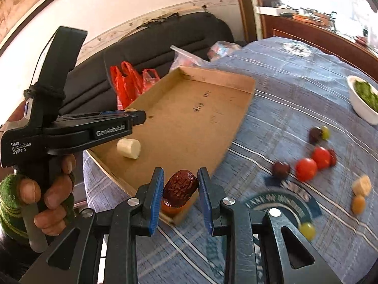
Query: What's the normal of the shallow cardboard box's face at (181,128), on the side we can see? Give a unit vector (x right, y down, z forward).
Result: (-0.17, -0.61, -0.77)
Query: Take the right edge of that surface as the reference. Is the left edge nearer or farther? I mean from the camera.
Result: Farther.
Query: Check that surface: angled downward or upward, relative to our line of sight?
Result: Up.
